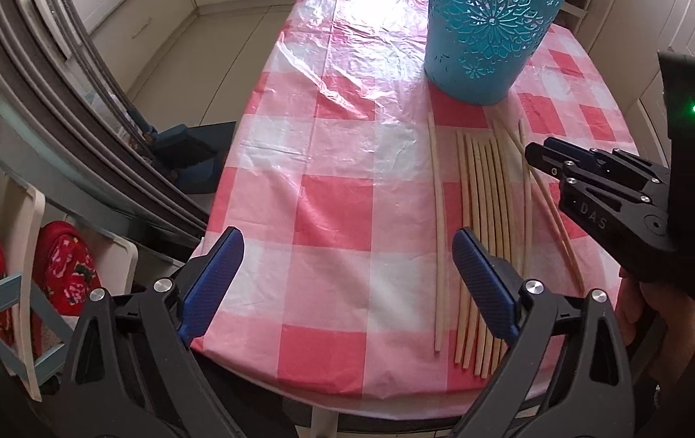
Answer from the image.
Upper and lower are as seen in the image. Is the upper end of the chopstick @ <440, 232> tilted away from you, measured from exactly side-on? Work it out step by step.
Ends: upper <430, 111>; lower <437, 351>
Axis, lower to upper (right, down, forward): (0.09, -0.94, 0.32)
Result: yes
